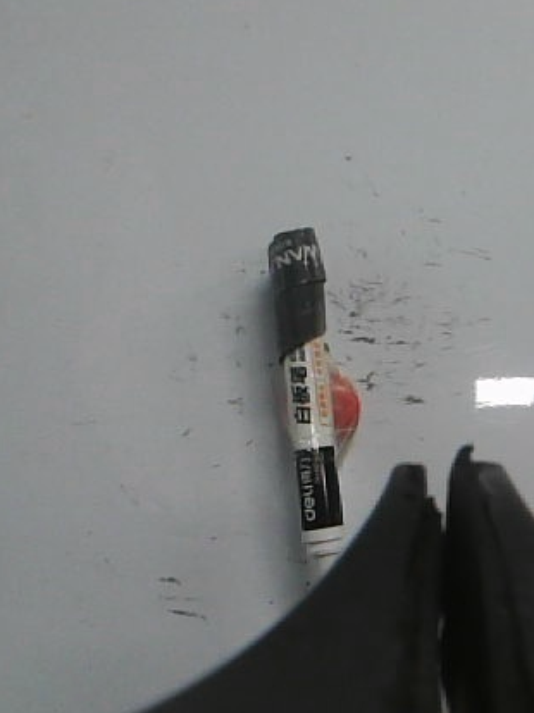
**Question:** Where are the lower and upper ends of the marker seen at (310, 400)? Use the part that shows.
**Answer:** (326, 578) and (294, 229)

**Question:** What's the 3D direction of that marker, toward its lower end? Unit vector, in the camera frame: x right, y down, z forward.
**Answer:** x=0.09, y=0.99, z=-0.10

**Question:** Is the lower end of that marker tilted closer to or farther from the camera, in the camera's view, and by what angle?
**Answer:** closer by 2°

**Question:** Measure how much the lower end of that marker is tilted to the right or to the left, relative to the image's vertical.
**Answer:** right by 5°

